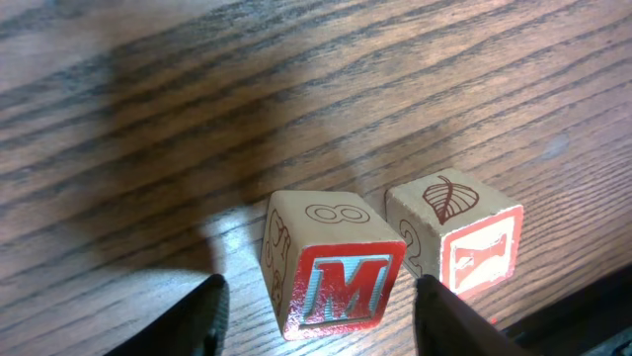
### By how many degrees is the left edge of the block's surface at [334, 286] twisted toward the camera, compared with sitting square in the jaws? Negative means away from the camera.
16

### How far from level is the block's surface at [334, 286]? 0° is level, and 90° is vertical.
4 deg

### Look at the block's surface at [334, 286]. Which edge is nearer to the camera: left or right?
the left edge

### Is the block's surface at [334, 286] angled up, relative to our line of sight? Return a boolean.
false

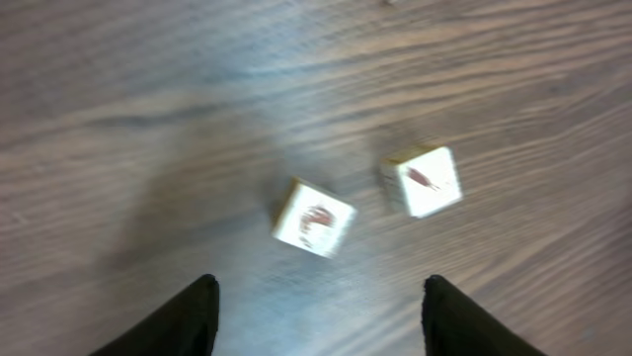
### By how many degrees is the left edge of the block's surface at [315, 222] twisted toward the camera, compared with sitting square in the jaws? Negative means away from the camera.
14

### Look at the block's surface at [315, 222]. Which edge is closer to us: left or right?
the left edge

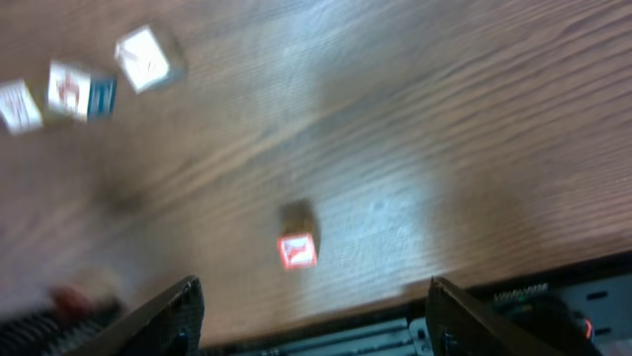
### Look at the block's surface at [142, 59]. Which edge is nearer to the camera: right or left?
the right edge

